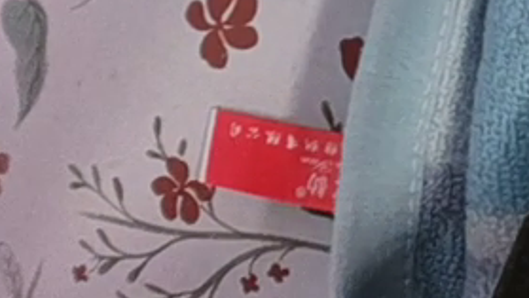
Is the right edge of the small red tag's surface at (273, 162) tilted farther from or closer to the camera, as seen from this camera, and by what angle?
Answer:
closer by 15 deg
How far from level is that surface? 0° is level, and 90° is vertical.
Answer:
2 deg
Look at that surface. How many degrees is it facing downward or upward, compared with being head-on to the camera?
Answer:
down by 3 deg
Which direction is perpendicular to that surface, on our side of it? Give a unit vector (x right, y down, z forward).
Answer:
x=-0.28, y=0.04, z=-0.96
